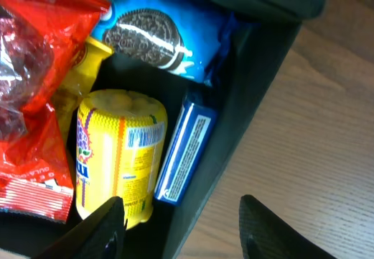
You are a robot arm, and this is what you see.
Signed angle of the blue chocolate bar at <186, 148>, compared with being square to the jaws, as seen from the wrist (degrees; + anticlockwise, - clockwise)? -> -16
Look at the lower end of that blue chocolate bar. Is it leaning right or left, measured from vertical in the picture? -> Left.
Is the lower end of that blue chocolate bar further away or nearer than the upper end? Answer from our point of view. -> Further away.
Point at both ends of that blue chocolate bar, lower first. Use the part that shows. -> <166, 202> and <204, 94>
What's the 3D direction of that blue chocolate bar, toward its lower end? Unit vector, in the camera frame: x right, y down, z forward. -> x=-0.30, y=0.87, z=0.38
